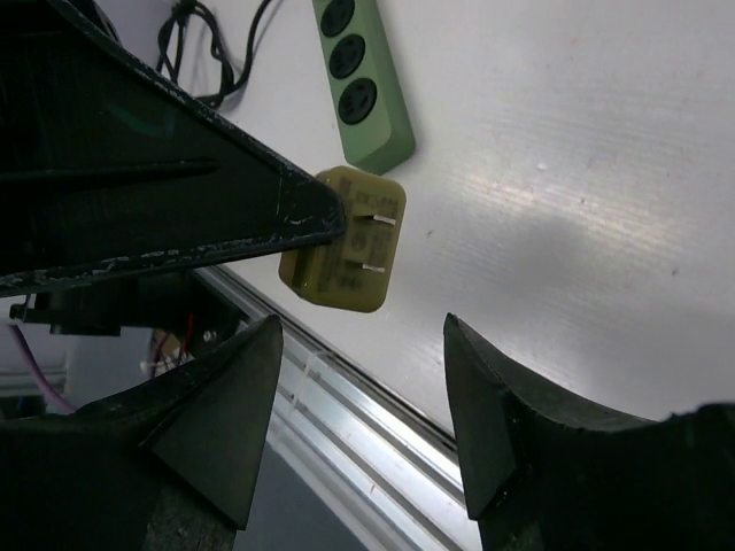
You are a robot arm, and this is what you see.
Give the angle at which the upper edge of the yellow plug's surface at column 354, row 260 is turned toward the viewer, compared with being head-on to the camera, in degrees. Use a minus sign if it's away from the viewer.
4
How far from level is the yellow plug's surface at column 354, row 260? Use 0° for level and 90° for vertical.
60 deg
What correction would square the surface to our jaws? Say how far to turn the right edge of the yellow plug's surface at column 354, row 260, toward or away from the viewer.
turn it 20 deg toward the viewer
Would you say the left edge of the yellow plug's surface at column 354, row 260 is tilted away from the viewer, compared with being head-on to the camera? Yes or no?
no
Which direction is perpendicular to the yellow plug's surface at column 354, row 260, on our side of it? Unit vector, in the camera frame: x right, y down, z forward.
x=0.32, y=0.09, z=-0.94
